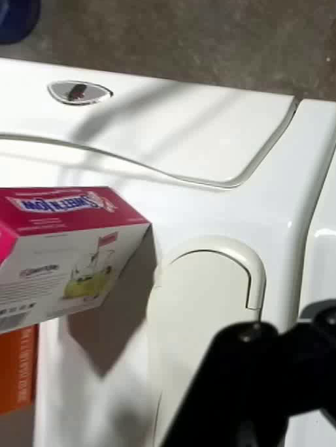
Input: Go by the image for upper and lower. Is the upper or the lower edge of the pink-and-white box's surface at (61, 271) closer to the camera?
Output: the upper edge
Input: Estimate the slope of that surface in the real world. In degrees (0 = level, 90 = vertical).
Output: 89°
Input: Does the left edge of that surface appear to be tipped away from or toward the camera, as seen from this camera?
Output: toward the camera
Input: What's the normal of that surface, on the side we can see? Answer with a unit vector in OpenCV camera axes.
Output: [0.64, 0.58, -0.50]
